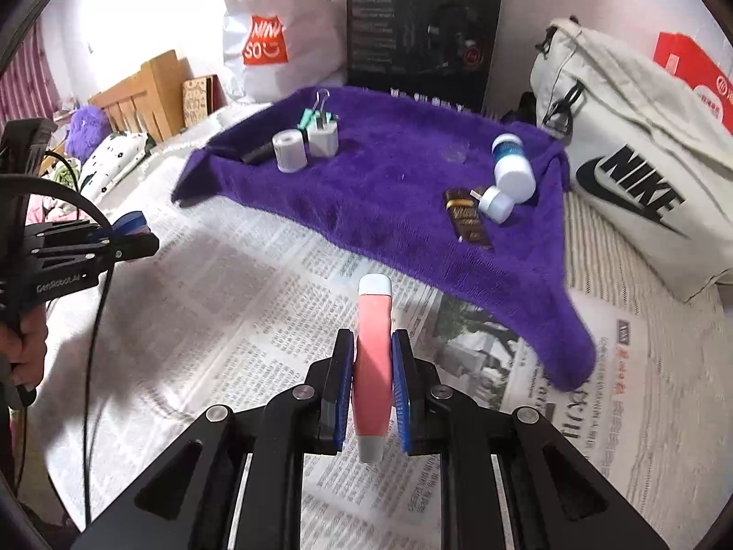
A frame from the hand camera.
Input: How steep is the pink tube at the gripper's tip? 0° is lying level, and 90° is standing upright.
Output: 5°
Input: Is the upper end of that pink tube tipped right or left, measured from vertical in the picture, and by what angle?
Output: Right by 1°
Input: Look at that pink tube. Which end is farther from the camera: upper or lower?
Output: Upper
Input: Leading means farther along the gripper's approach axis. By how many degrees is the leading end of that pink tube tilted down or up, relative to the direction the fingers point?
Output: Up by 42°
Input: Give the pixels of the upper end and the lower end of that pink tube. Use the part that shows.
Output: 374,274 and 371,462
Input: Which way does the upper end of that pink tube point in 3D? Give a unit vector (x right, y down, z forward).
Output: [0.03, -0.85, 0.52]
